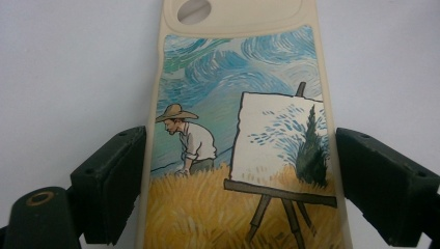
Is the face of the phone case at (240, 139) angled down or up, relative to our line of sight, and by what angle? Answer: up by 16 degrees
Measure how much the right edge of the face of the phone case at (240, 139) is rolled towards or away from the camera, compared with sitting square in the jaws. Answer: towards the camera by 1 degree
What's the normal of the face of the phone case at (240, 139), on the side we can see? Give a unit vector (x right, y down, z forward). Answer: (-0.02, -0.34, -0.94)
